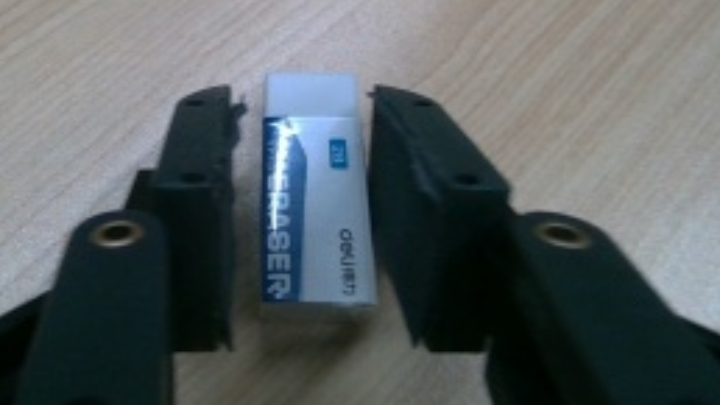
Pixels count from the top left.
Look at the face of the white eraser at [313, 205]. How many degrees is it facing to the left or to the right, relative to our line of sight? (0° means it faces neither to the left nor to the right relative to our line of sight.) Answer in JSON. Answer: {"direction": "right", "degrees": 10}
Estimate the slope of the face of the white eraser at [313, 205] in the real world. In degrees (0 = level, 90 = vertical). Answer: 5°
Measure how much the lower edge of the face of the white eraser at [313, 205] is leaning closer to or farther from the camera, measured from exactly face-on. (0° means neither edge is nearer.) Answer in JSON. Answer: {"direction": "closer", "degrees": 25}
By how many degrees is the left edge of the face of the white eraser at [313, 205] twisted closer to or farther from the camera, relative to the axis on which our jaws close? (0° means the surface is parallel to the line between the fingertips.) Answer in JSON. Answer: {"direction": "closer", "degrees": 3}
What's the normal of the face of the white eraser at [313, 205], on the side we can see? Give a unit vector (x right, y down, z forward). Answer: [0.22, -0.42, -0.88]
